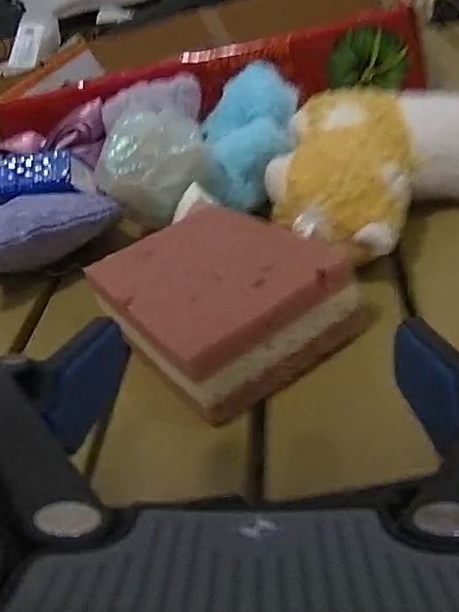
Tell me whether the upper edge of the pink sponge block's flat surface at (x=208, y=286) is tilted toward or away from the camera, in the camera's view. away from the camera
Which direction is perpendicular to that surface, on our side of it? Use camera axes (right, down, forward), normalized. (-0.30, -0.79, -0.54)
